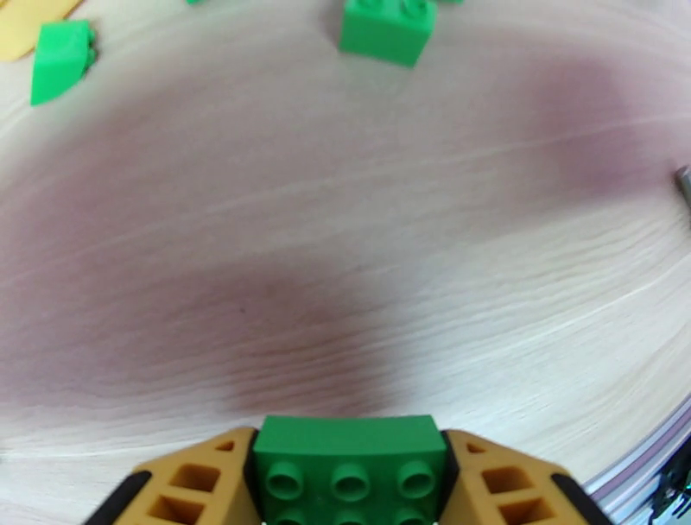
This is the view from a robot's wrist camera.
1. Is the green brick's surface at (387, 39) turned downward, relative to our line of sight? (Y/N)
Y
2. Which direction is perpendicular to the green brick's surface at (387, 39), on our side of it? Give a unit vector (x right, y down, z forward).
[-0.19, 0.98, -0.01]
